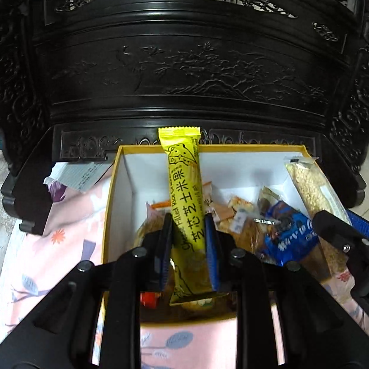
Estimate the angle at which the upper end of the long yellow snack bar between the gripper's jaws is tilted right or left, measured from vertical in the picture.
left by 4 degrees
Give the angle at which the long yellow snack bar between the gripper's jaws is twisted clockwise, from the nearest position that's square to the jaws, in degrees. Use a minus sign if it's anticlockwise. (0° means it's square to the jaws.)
-5
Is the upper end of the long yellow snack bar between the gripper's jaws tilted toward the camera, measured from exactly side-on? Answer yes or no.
no
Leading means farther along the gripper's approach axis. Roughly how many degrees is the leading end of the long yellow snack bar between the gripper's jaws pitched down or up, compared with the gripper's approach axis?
up by 50 degrees
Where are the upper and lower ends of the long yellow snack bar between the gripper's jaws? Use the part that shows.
(x=181, y=126) and (x=193, y=307)
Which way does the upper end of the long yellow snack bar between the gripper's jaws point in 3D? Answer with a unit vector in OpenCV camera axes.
(-0.06, -0.94, 0.35)
